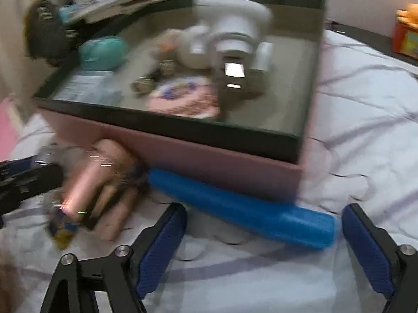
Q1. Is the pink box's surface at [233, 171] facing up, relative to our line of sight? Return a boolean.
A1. False

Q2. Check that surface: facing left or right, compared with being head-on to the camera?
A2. Left.

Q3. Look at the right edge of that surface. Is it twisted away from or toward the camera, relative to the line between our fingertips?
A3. Toward the camera.

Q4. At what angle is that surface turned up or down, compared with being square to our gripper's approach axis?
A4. Down by 37°.

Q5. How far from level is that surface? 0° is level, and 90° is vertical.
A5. 87°.

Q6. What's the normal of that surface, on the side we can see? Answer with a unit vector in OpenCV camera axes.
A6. (-0.44, 0.76, -0.47)

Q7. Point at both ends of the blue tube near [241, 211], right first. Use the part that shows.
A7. [336, 237] and [148, 175]

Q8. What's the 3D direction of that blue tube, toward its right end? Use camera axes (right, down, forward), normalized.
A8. (0.86, 0.24, -0.45)

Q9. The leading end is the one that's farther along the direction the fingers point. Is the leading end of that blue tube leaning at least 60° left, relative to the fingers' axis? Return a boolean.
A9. True

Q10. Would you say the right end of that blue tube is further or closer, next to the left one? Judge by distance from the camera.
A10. Closer.

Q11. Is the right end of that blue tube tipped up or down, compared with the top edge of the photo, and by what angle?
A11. Down by 18°.

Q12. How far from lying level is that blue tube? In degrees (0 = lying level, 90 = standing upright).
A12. 0°.

